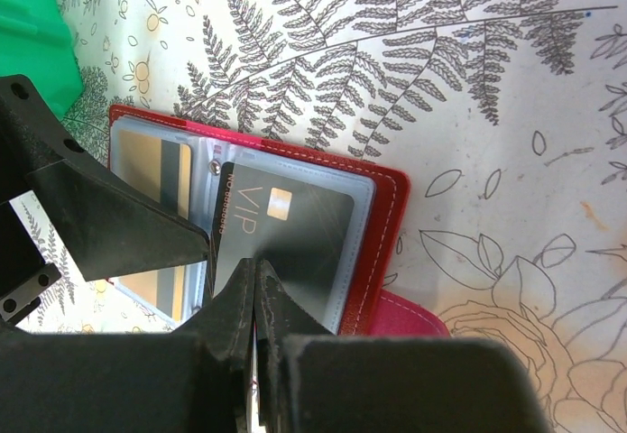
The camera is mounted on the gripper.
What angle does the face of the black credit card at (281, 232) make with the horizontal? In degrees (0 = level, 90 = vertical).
5°
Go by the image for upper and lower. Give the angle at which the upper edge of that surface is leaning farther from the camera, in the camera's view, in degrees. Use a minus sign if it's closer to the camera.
-10
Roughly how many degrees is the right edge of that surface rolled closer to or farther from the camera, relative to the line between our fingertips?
32° closer to the camera
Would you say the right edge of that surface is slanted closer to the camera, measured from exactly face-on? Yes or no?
yes
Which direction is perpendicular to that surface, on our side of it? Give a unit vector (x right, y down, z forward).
x=-0.42, y=0.12, z=-0.90
